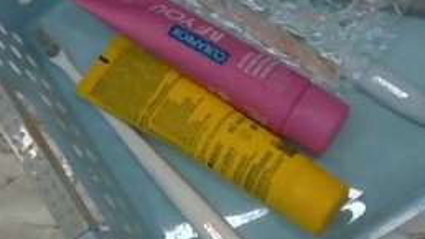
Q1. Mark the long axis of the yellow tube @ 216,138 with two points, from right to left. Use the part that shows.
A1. 336,214 and 92,60

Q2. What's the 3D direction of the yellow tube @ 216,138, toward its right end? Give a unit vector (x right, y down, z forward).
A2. [0.78, 0.47, -0.41]

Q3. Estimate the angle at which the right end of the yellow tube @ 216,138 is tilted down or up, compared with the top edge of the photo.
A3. 32 degrees down

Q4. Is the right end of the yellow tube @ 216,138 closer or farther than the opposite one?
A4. closer

